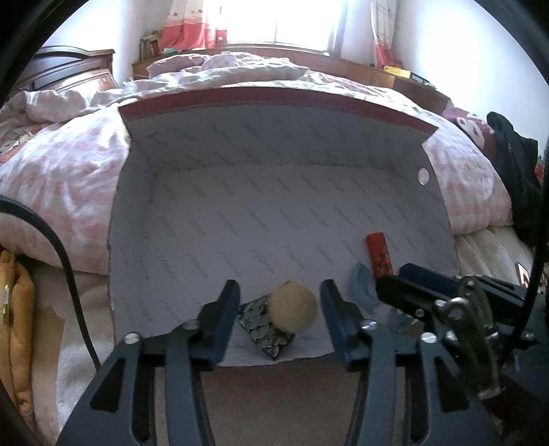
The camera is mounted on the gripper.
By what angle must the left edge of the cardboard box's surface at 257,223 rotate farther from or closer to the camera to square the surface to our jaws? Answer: Turn it farther from the camera by 8 degrees
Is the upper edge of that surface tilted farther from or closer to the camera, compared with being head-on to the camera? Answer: Farther
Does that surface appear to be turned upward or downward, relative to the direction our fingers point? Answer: Up
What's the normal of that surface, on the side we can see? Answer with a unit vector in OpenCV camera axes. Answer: x=0.13, y=-0.36, z=-0.93
